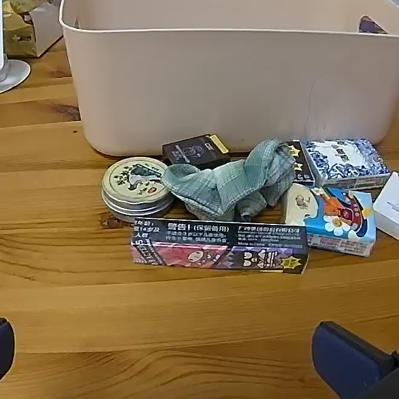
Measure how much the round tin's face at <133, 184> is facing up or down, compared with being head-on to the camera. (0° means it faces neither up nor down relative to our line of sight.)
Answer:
Up by 49°
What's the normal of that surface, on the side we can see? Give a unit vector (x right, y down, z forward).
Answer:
[0.05, -0.73, -0.68]
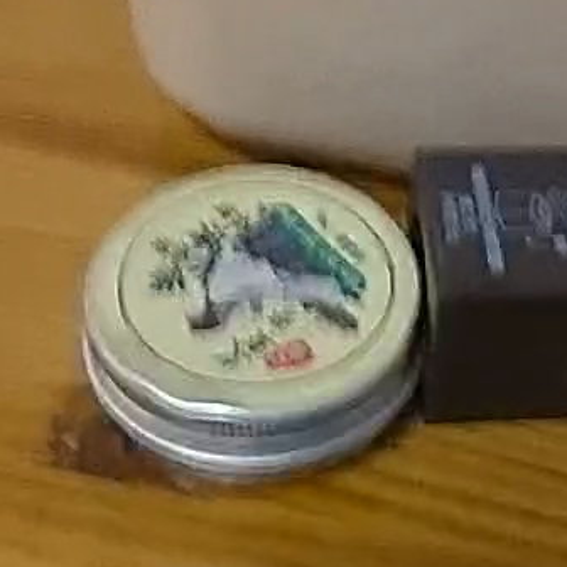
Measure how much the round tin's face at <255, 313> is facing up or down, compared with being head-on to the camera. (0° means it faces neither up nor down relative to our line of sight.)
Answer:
Up by 40°
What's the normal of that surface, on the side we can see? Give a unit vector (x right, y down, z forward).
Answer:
[-0.01, -0.67, -0.75]
